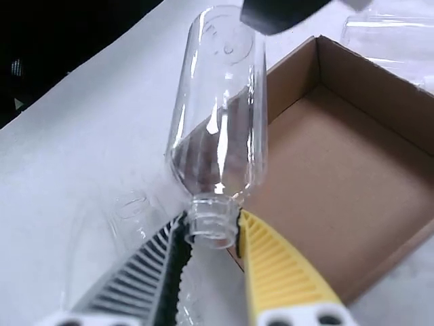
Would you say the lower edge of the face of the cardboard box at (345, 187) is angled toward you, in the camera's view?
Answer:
yep
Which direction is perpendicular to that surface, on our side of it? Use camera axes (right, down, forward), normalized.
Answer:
x=-0.28, y=-0.47, z=-0.84
